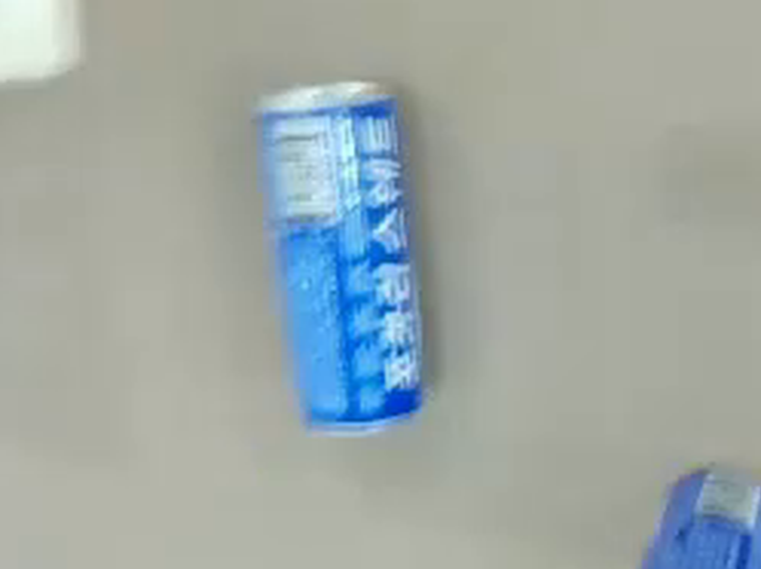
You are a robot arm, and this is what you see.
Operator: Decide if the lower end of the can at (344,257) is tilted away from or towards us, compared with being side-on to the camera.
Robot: away from us
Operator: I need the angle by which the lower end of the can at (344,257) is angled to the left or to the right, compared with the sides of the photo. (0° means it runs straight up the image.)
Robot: to the right by 6°
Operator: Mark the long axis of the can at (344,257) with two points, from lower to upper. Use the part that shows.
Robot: (362,431) and (326,84)
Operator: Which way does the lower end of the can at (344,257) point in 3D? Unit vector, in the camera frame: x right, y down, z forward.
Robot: [0.09, 0.97, 0.22]
